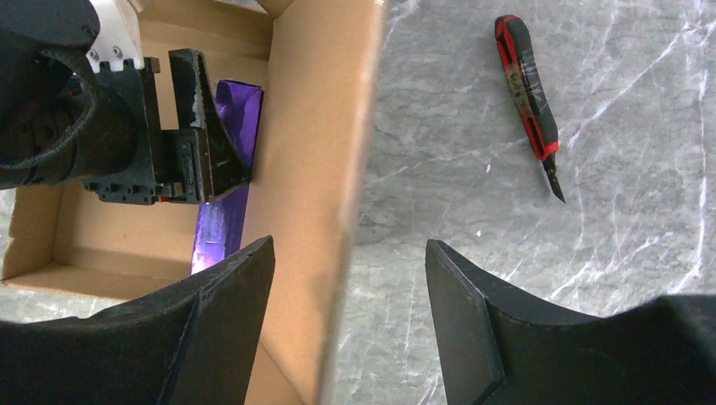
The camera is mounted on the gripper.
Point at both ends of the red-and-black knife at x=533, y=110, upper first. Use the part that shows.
x=502, y=15 and x=562, y=202
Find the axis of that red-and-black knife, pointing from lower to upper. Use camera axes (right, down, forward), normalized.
x=-0.35, y=-0.93, z=-0.09
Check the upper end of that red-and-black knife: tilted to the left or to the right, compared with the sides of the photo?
left
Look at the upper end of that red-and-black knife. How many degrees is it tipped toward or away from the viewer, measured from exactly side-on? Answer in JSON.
{"direction": "toward", "degrees": 1}
